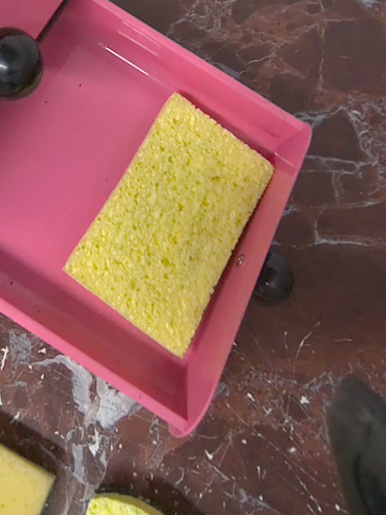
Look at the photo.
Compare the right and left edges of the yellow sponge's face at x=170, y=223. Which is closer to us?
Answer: The left edge.
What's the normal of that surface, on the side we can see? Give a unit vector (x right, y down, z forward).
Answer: [0.35, -0.07, -0.94]
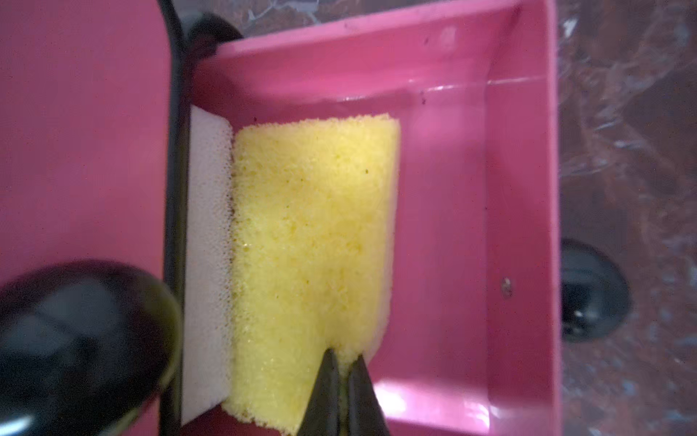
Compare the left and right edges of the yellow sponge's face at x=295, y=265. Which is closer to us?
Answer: The right edge.
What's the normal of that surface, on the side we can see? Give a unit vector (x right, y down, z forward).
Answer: [-0.10, -0.07, -0.99]
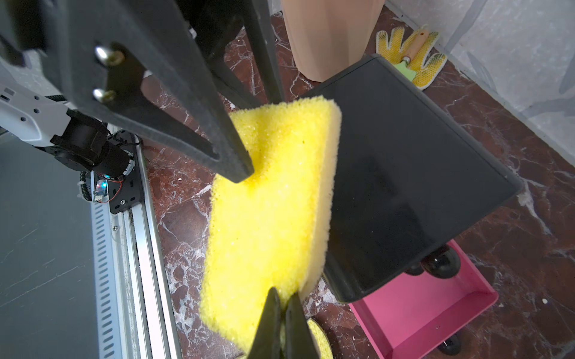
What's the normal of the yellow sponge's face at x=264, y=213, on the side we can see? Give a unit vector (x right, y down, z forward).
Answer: [-0.54, -0.15, -0.83]
